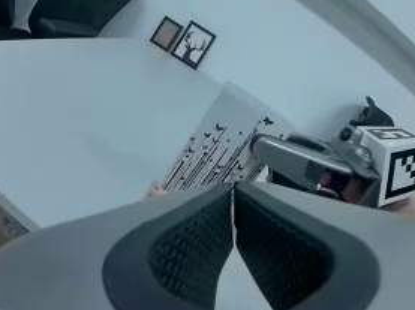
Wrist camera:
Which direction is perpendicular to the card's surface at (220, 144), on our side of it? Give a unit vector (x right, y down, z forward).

(-0.09, 0.43, -0.90)

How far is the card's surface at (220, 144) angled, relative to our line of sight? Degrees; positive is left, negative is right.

2

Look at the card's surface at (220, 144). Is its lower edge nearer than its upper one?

no

